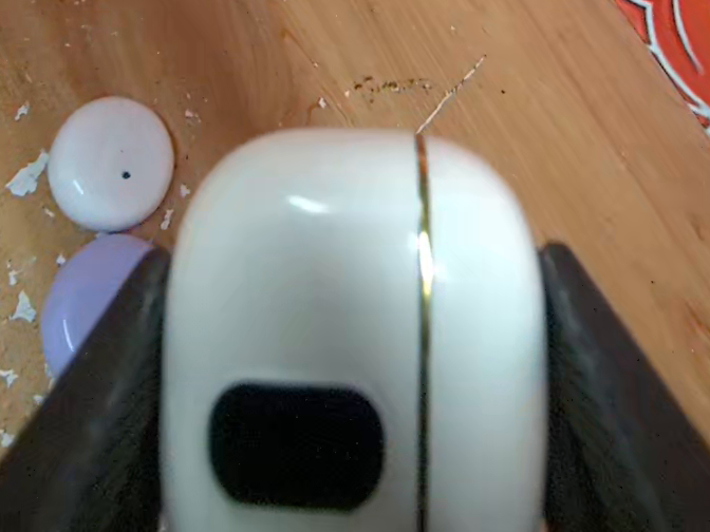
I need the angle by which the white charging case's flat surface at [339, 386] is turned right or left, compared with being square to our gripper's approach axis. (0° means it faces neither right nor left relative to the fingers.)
1° left
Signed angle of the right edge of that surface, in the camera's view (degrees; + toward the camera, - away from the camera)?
1
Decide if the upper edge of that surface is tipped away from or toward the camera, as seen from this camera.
toward the camera
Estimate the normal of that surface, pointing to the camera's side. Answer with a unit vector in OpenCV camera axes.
x=0.00, y=0.38, z=-0.93
